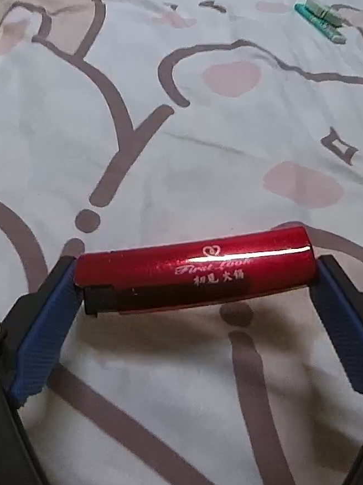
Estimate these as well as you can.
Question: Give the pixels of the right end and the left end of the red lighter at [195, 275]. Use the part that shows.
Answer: [313, 253] and [75, 288]

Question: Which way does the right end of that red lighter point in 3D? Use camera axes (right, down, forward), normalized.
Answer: [0.99, -0.14, -0.02]

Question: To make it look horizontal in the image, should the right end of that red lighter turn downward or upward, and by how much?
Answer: turn it 8 deg down

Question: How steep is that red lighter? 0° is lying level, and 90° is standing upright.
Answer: 8 deg

